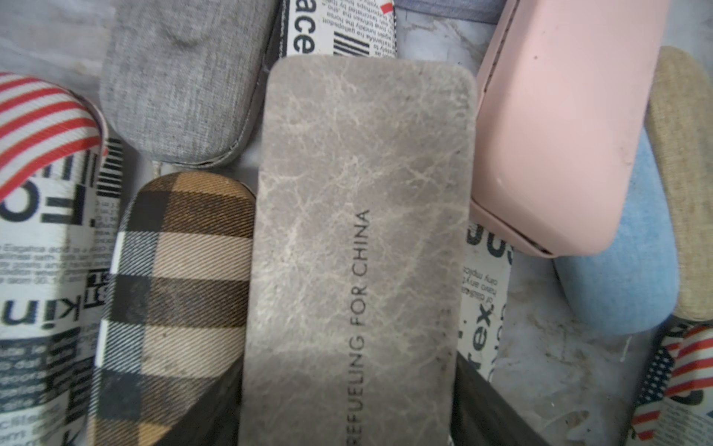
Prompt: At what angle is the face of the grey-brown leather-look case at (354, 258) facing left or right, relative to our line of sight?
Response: 1° right

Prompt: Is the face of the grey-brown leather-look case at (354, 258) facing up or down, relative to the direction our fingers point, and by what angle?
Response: 27° up

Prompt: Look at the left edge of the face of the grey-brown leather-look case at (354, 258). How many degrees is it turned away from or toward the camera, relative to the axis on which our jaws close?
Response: 1° toward

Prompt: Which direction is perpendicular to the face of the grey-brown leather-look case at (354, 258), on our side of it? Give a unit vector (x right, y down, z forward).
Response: (0.03, 0.00, -1.00)

